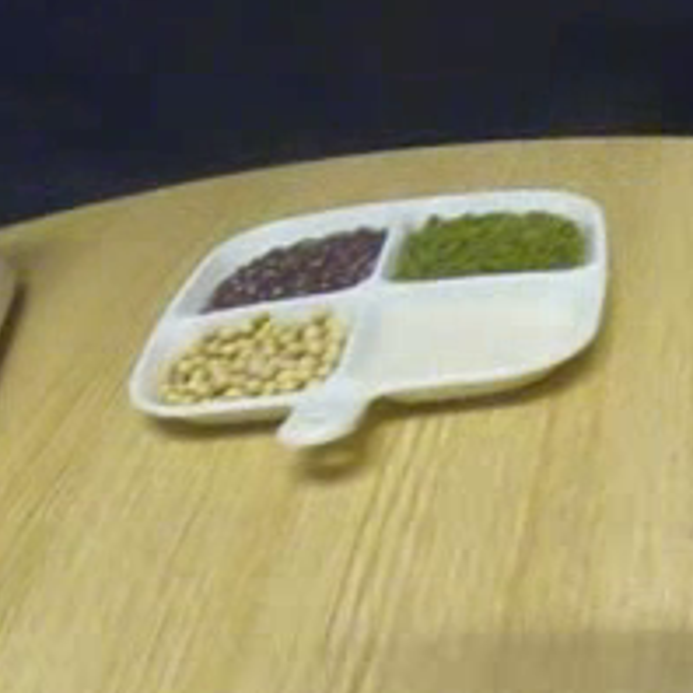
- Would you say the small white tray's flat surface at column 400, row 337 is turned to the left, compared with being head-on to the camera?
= Yep.
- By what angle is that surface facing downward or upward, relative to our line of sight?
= 57° up.
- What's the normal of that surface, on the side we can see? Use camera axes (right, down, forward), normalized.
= x=-0.24, y=-0.81, z=-0.53
